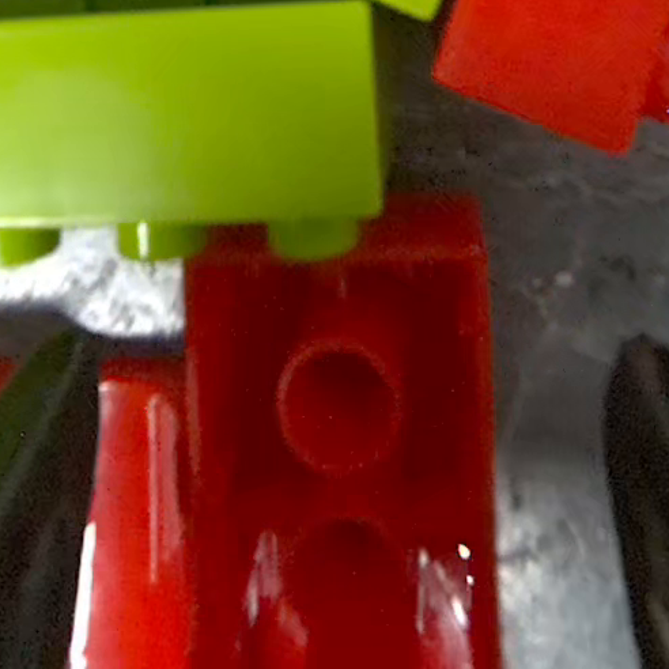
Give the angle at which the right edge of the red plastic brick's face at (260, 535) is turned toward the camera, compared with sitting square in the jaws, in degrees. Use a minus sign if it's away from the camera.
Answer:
5
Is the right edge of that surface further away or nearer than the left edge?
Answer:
Nearer.
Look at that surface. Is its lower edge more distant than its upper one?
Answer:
Yes.
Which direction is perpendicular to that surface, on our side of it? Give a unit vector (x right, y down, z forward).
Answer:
(-0.10, 0.42, -0.90)
